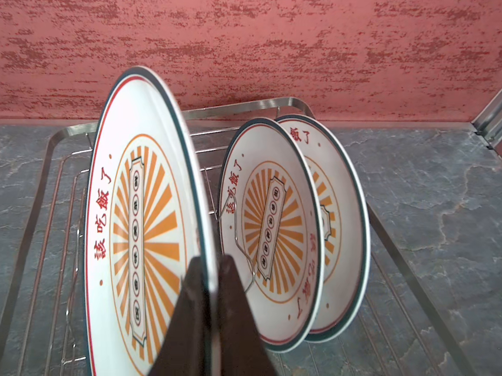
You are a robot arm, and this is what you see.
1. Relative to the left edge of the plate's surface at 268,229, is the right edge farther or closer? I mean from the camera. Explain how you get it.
Normal (right, down, forward): x=-0.88, y=0.00, z=-0.48
Result: closer
